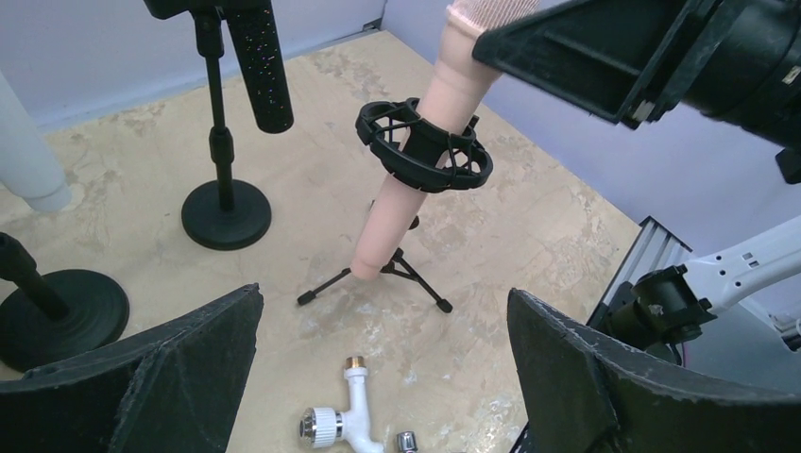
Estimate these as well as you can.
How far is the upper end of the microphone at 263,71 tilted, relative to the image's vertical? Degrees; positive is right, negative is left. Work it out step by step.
Ends: upper 246,2; lower 278,133
Result: -14
